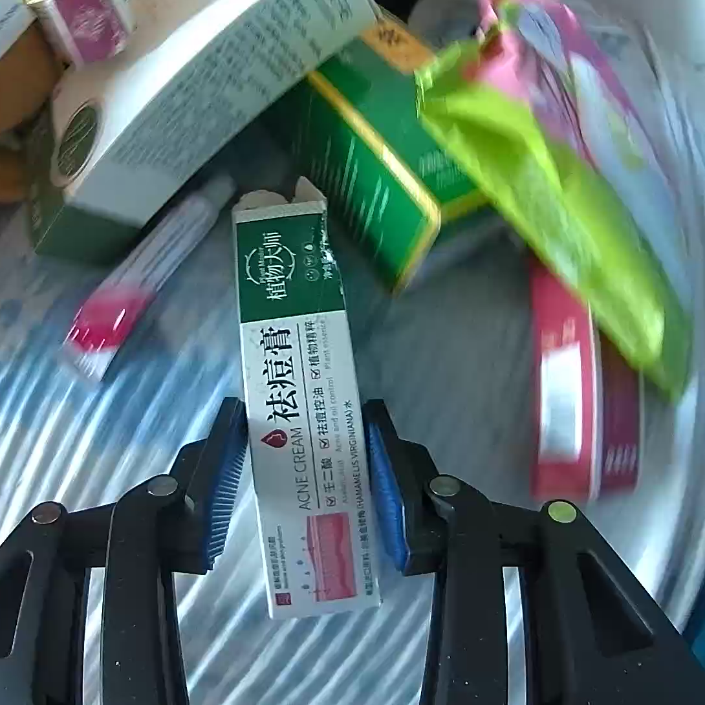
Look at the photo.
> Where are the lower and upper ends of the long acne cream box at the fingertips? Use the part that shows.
(329,616) and (277,180)
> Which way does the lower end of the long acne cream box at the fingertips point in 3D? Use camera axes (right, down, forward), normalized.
(0.15, 0.97, -0.19)
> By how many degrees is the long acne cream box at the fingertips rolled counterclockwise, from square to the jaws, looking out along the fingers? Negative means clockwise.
8
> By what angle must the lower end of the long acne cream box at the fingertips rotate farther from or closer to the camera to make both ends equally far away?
turn it farther from the camera by 7°
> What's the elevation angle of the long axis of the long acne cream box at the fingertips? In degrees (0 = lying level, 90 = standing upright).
1°
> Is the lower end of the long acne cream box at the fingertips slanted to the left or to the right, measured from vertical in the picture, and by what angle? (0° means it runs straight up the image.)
to the right by 7°
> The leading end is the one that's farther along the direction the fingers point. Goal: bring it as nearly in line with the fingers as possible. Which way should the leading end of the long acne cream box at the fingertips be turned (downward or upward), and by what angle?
turn it downward by 57°
